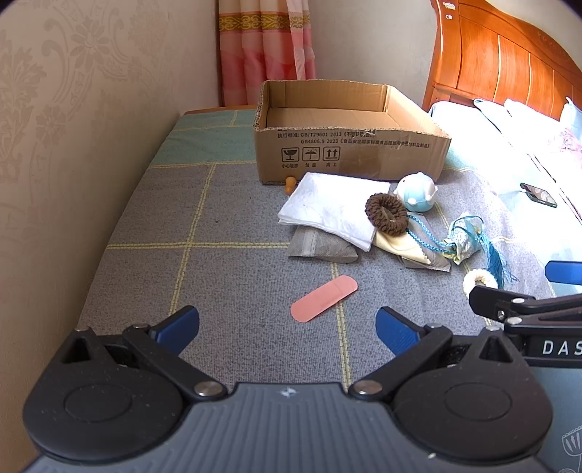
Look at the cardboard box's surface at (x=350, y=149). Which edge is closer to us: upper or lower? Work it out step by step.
Normal (right, down, forward): [0.07, 0.74, -0.67]
Result: The upper edge

